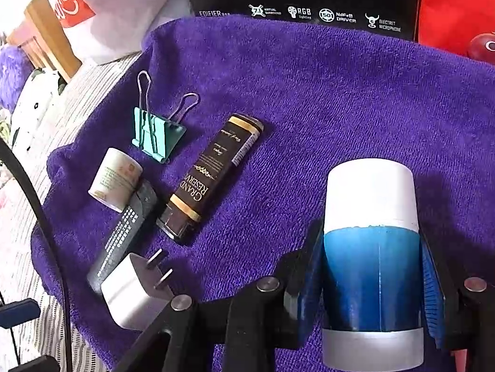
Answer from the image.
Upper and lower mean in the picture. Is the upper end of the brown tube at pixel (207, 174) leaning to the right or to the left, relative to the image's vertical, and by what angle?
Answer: 36 degrees to the right
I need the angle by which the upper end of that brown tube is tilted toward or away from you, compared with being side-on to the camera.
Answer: 6 degrees away from me
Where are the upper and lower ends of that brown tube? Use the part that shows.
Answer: (253, 115) and (166, 235)
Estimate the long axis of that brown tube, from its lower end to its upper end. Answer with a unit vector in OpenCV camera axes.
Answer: [0.58, -0.80, 0.15]
